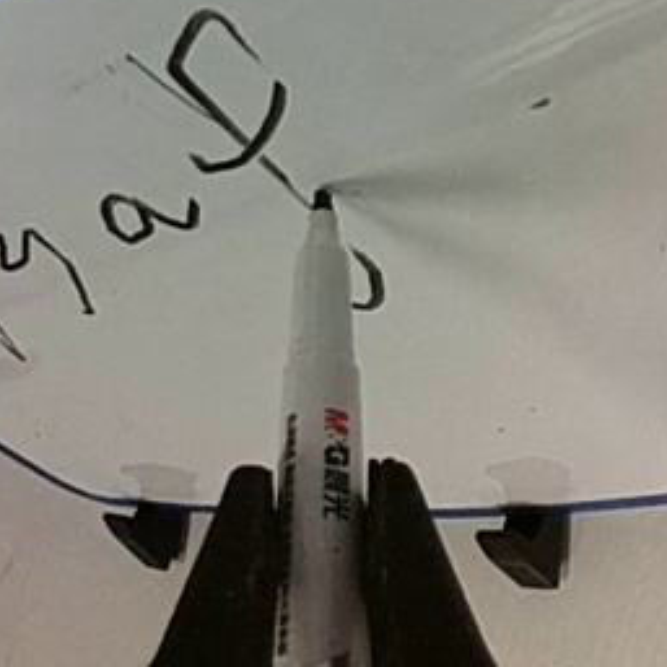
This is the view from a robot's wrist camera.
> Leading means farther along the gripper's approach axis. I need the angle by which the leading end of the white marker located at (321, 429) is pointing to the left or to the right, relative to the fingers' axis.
1° to the right.
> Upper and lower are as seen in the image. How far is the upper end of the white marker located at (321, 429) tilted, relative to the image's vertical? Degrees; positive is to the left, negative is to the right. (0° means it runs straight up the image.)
-1
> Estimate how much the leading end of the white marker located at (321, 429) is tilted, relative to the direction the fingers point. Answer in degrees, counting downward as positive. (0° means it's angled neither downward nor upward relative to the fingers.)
5
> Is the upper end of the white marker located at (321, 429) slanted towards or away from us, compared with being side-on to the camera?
Away from us.
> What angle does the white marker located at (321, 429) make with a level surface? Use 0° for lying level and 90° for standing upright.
27°.
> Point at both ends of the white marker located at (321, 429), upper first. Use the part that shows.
(326, 193) and (316, 666)
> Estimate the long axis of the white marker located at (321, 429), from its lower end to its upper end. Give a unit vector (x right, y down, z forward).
[0.00, -0.63, 0.78]
